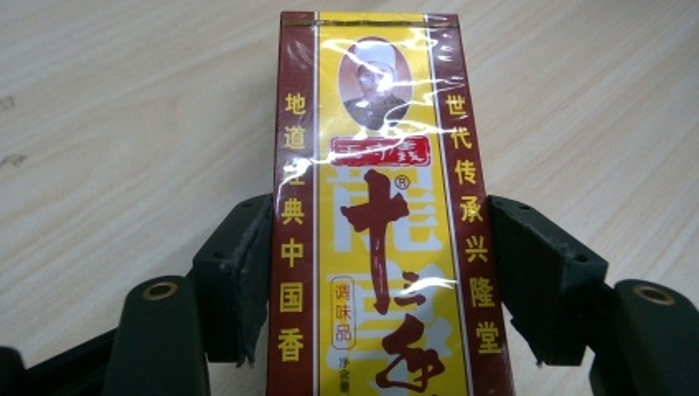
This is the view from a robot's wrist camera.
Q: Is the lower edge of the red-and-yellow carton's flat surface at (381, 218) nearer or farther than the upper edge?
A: Nearer
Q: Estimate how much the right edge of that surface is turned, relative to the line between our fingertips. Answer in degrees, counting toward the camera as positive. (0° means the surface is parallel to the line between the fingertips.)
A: -3
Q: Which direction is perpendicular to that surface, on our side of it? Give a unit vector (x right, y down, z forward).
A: [0.05, -0.29, -0.95]
